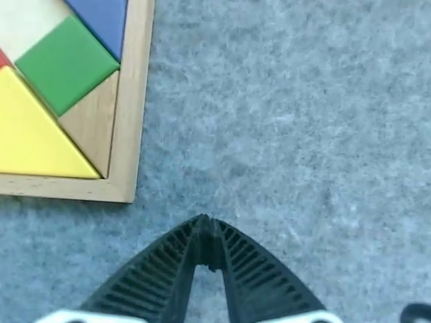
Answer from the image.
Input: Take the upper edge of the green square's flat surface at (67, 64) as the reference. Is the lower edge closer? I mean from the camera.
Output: Yep.
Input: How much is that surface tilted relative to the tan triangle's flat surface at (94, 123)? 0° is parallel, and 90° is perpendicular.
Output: 1 degree.
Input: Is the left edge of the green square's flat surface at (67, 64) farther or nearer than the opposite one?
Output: Farther.
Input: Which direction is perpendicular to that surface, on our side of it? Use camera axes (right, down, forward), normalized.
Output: (-0.08, -0.14, -0.99)
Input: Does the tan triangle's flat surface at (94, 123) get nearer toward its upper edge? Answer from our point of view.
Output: Nope.
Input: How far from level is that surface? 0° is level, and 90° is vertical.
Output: 2 degrees.
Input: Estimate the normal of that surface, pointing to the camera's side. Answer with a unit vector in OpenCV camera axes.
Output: (-0.06, -0.13, -0.99)
